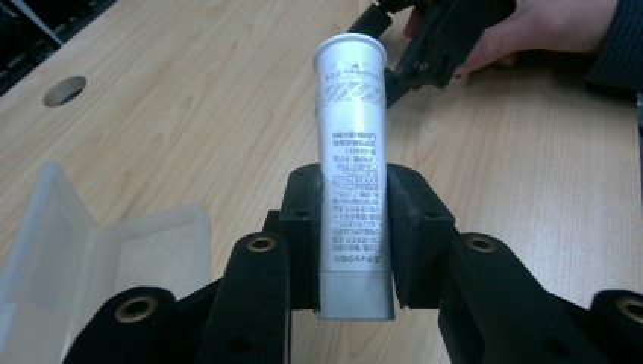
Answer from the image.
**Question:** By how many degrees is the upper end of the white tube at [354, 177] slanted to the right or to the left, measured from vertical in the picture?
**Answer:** 0 deg

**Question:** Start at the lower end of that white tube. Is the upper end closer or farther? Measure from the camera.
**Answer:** Farther

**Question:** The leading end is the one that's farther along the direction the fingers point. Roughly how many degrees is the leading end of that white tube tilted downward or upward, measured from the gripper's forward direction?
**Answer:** 56 deg up

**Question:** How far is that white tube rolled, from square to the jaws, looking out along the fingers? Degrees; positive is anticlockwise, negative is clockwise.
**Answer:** -1

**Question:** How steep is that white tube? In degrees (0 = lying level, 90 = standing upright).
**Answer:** 17 deg

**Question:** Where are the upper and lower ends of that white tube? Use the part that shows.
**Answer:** [353, 33] and [354, 319]

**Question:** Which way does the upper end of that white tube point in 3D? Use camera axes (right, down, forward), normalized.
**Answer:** x=0.03, y=-0.96, z=0.27

